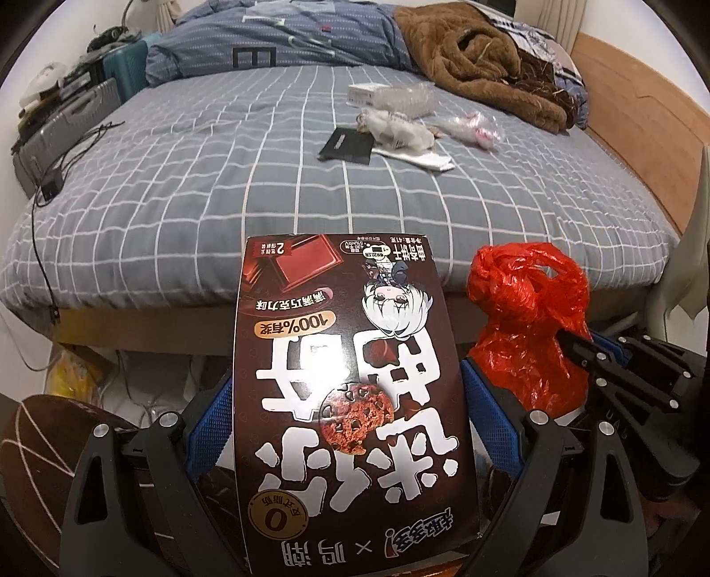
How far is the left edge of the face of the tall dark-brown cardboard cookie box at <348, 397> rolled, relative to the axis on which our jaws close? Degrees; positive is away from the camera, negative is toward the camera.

-6

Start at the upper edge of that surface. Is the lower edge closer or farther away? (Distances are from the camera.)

closer

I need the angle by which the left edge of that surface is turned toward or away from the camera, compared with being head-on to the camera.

7° toward

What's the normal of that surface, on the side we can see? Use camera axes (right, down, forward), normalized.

(0.14, -0.51, -0.85)

